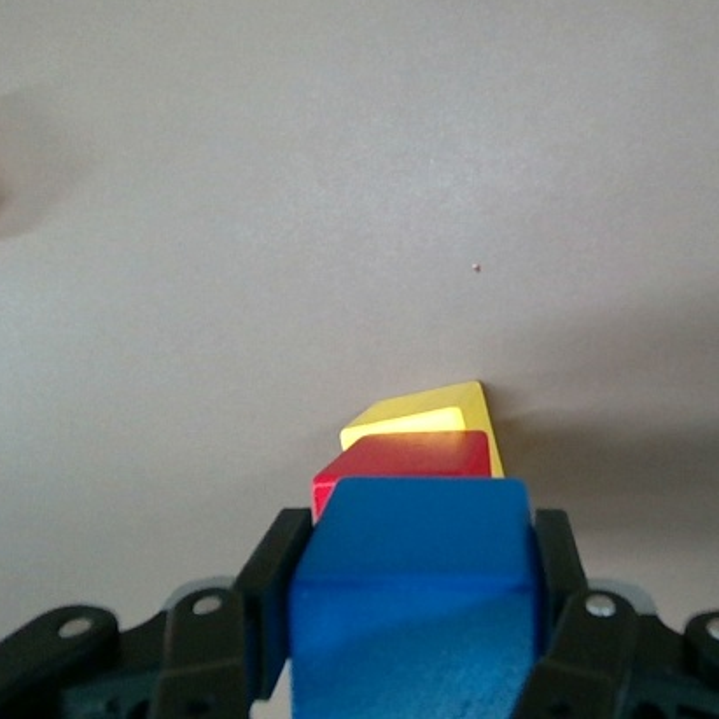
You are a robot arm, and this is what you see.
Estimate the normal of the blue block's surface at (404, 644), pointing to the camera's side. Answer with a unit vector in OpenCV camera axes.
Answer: (-0.19, 0.07, -0.98)
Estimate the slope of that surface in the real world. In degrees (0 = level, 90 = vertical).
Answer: 10 deg.
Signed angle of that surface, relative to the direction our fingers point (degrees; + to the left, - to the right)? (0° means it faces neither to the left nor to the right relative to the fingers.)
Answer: 2
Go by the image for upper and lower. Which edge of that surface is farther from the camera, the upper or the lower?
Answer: Lower.
